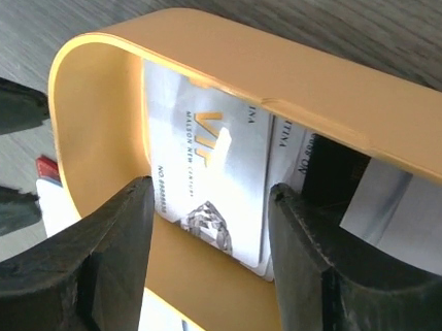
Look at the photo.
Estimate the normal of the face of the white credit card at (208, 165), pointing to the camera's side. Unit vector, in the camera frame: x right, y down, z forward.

[-0.55, 0.49, -0.68]

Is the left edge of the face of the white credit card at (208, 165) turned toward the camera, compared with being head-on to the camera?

No.

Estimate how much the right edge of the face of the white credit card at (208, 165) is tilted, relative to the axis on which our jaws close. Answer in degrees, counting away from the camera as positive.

-34

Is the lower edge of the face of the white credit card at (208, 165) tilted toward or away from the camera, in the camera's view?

Away.

